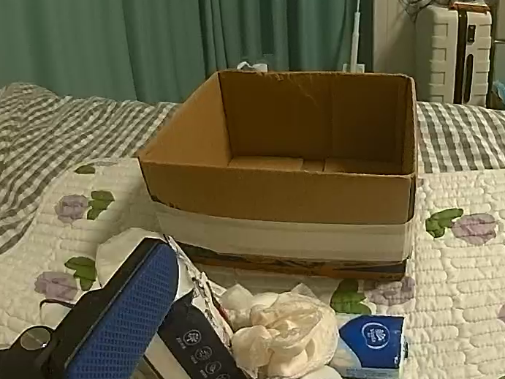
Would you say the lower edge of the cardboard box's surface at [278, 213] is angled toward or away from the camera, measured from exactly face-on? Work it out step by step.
Normal (right, down, forward): x=-0.25, y=0.58, z=-0.77
Result: Away from the camera

